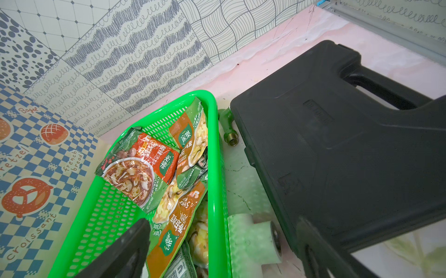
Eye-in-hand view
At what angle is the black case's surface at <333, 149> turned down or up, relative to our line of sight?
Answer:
up by 29°
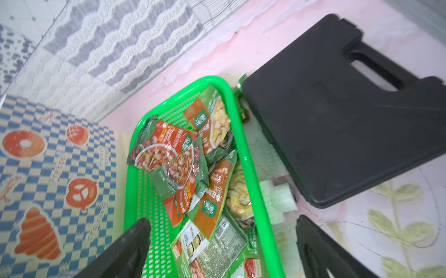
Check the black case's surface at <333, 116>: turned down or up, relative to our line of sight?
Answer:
up
